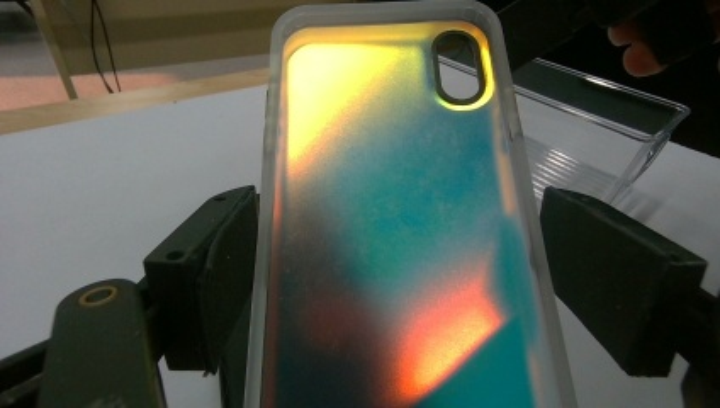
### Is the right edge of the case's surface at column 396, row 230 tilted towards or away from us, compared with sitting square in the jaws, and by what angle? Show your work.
Normal (right, down, forward): (-0.05, -0.27, -0.96)
Line between the fingertips: (1.00, 0.00, 0.00)
Result: 3° towards

